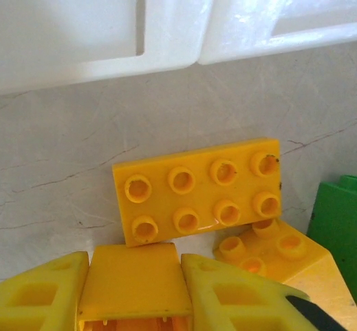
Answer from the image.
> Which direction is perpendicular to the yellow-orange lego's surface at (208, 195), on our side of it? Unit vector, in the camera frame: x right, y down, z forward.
[0.24, 0.17, -0.96]
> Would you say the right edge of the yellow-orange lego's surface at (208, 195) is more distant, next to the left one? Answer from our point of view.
yes
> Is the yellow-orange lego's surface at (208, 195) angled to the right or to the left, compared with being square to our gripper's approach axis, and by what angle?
5° right
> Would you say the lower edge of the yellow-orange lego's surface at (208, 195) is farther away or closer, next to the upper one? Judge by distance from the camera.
farther away
